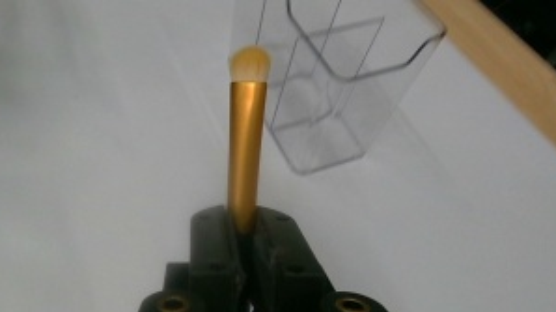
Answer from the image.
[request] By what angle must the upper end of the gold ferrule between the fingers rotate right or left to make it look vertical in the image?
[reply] turn it 2 deg left
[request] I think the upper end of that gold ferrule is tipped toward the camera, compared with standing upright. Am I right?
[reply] no
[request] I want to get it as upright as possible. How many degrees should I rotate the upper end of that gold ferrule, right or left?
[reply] turn it 13 deg right
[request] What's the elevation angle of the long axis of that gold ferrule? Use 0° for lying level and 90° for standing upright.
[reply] 52 deg
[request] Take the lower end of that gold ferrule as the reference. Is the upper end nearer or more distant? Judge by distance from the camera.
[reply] nearer
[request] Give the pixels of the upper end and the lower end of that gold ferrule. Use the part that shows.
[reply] (248, 83) and (242, 232)
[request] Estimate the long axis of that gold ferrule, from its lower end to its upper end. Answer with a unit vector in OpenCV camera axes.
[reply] [0.06, -0.97, -0.25]
